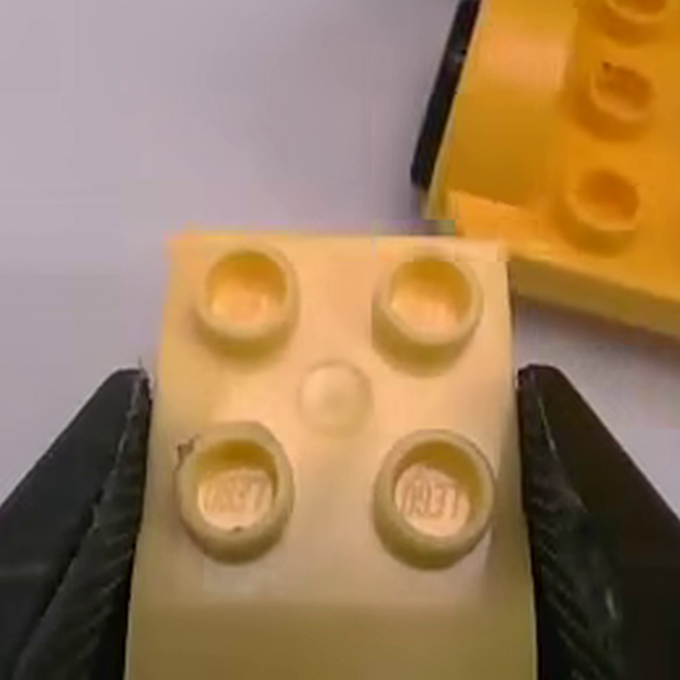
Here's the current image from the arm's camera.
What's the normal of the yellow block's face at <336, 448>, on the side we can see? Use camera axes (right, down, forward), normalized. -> x=0.00, y=-0.33, z=-0.95
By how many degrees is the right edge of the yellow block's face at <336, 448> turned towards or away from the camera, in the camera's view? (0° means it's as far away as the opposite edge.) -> 0°.
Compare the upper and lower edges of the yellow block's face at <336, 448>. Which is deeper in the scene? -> Upper.
